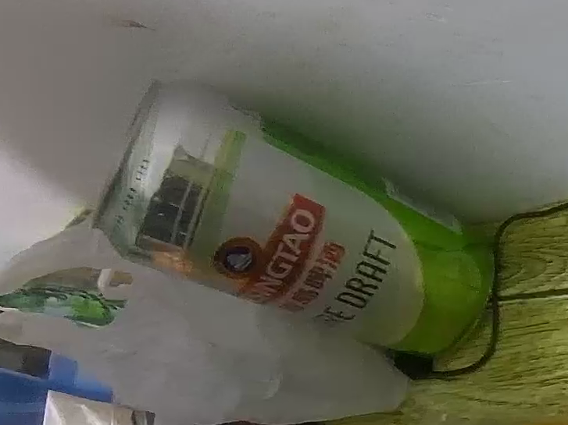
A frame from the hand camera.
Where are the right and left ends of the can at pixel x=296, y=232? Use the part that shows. x=479, y=315 and x=118, y=151
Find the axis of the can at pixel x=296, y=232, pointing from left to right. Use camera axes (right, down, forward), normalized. [0.86, 0.41, 0.31]
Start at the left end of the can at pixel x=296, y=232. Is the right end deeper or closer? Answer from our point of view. Deeper.
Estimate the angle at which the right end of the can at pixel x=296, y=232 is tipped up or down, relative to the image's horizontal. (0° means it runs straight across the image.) 25 degrees down.
